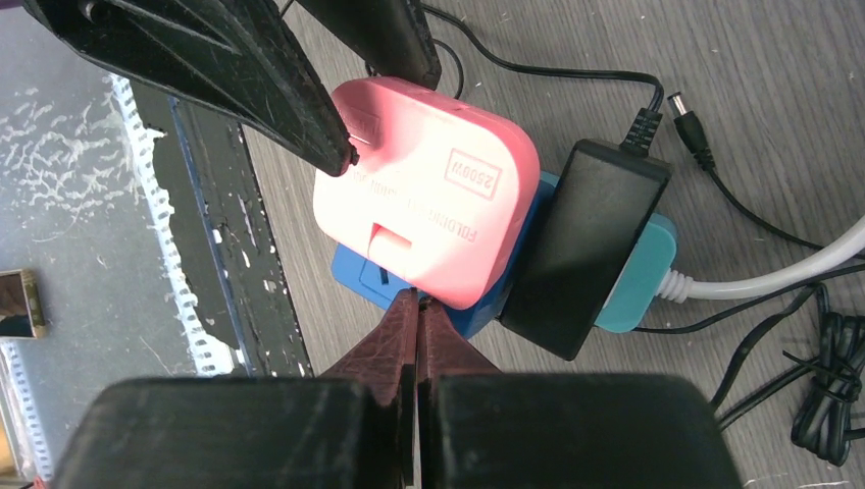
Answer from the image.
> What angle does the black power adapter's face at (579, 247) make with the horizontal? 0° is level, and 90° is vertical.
2 deg.
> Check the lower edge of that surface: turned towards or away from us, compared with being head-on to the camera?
Away from us.
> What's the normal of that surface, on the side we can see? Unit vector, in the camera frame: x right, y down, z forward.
(-0.43, 0.16, -0.89)
